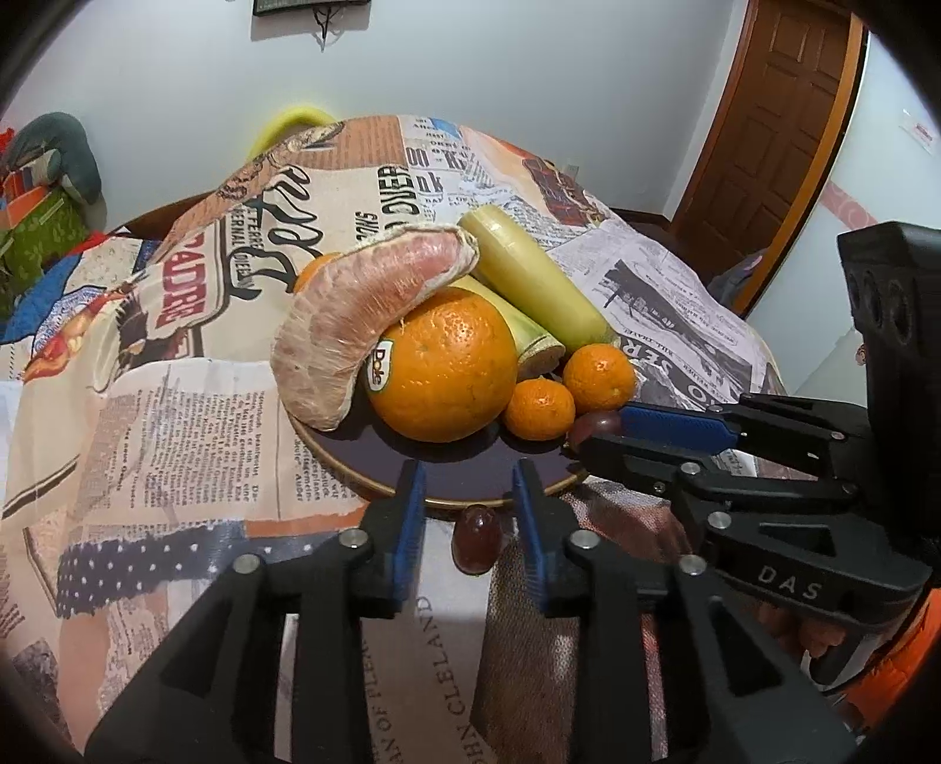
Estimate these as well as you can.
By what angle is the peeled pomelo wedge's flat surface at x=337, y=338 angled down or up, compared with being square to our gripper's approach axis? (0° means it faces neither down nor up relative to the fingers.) up by 3 deg
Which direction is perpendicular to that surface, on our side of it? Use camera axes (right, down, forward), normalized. (0.02, 0.23, -0.97)
